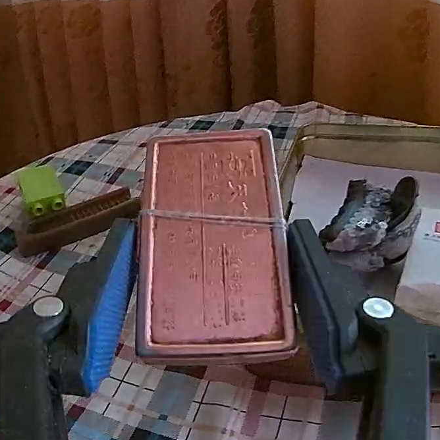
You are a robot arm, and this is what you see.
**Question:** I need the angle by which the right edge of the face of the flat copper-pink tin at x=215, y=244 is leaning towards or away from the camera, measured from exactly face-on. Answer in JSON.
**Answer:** {"direction": "towards", "degrees": 4}

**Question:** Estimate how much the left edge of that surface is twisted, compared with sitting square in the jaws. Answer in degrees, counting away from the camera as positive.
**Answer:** 5

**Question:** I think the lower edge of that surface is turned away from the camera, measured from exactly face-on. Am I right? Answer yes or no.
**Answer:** No.

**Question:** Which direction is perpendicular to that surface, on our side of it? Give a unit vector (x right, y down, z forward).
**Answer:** x=-0.05, y=-0.46, z=-0.89

